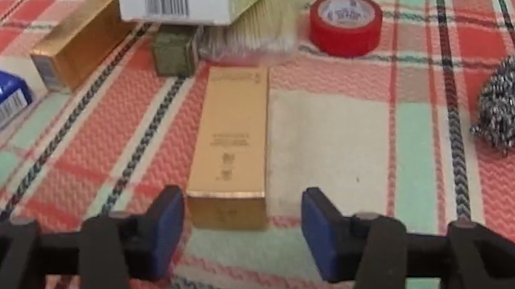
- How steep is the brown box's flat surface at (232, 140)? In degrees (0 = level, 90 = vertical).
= 1 deg
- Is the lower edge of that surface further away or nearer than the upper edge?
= nearer
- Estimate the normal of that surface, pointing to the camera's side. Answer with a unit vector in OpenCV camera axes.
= x=-0.05, y=-0.69, z=-0.72
